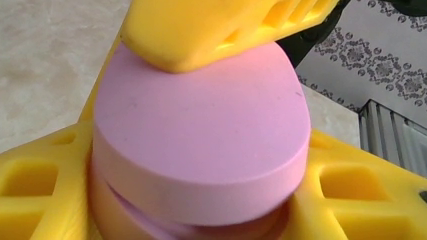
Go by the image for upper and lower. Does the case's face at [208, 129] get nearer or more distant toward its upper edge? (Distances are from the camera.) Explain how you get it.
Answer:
Normal (right, down, forward): [0.14, -0.72, -0.67]
Result: more distant
